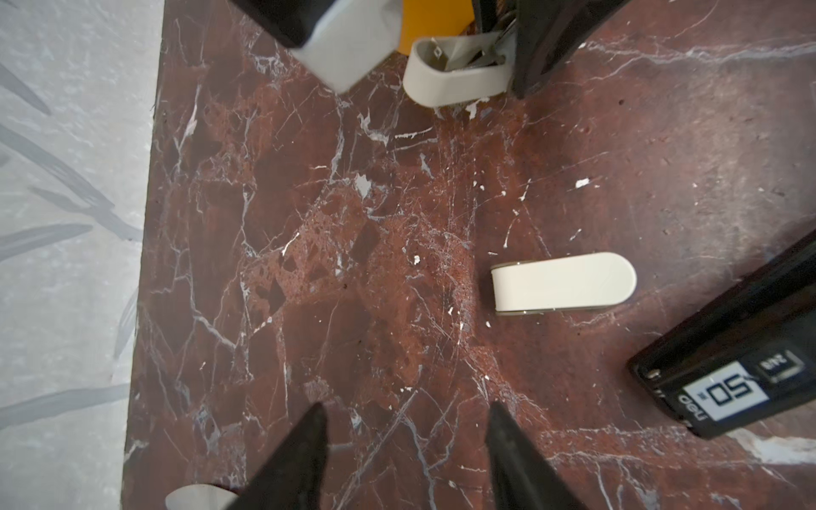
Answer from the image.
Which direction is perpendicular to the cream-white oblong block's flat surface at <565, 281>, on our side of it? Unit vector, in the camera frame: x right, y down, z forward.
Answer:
(-0.61, -0.08, -0.79)
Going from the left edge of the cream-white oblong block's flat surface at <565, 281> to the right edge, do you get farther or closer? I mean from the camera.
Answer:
Closer
